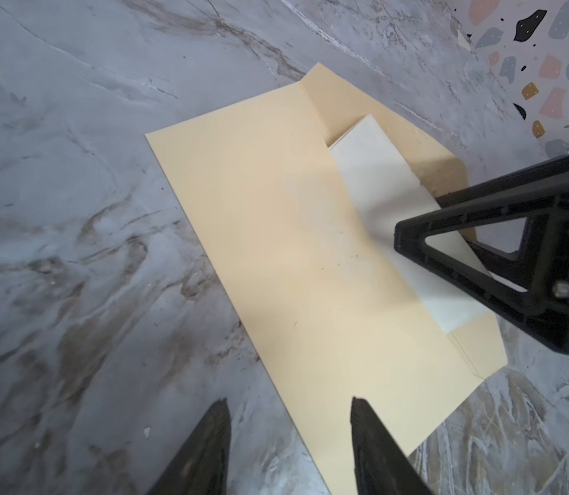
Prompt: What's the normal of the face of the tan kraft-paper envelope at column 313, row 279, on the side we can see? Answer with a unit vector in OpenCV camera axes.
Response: x=0.33, y=-0.38, z=-0.86

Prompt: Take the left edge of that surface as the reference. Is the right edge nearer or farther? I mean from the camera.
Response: farther

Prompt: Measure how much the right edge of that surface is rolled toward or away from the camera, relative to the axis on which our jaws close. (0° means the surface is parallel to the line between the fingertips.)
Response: 20° away

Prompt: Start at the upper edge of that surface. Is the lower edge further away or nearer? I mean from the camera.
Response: nearer

